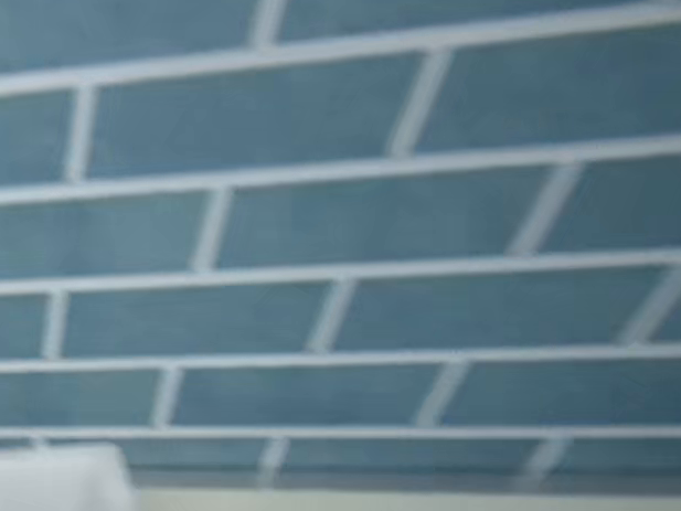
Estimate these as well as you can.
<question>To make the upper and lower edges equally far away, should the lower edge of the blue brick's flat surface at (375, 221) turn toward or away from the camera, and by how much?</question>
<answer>Turn it 26° toward the camera</answer>
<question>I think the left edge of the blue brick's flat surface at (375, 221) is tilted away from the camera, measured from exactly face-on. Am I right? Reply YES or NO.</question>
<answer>NO</answer>
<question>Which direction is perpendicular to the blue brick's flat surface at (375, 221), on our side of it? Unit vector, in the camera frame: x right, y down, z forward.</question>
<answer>x=0.19, y=0.44, z=-0.88</answer>
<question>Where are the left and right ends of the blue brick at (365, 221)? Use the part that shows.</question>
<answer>(223, 233) and (536, 206)</answer>
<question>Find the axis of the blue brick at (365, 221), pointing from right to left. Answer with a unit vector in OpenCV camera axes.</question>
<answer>x=-0.97, y=-0.06, z=-0.24</answer>
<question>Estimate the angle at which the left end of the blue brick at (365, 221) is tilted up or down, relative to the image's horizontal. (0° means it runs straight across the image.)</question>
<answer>5° down</answer>
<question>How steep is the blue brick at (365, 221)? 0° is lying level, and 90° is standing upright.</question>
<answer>4°</answer>
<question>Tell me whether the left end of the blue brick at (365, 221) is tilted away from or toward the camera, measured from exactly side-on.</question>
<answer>Toward</answer>
